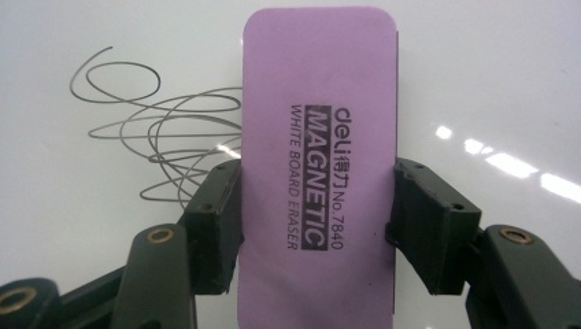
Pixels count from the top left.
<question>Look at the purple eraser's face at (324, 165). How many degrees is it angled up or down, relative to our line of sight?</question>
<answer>Down by 4°.</answer>
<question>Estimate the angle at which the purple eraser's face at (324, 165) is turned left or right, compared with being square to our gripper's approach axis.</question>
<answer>Left by 1°.</answer>
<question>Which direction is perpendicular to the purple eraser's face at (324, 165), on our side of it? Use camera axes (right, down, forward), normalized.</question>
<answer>[-0.01, 0.06, -1.00]</answer>
